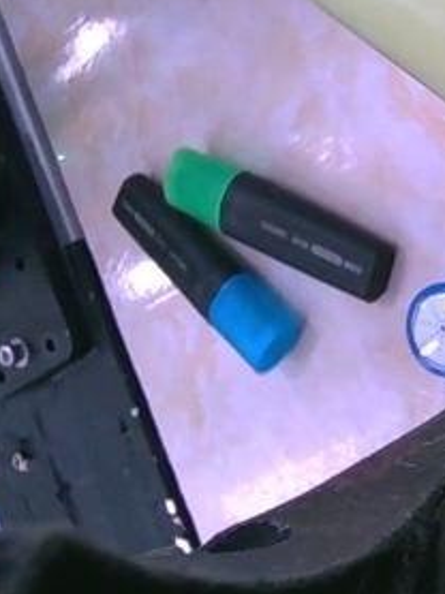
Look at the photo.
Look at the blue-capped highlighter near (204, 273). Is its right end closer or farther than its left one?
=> closer
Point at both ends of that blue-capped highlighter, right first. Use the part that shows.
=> (288, 353) and (115, 188)
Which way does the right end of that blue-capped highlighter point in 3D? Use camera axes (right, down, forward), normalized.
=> [0.57, 0.60, -0.56]
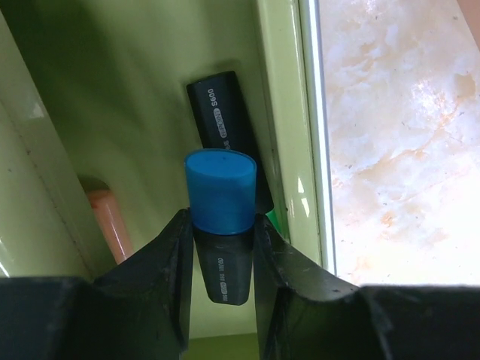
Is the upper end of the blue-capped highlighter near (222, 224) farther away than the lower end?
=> no
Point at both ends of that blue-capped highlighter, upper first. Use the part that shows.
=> (218, 148) and (226, 305)
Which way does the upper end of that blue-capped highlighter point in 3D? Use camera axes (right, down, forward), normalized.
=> [0.00, -0.79, -0.61]
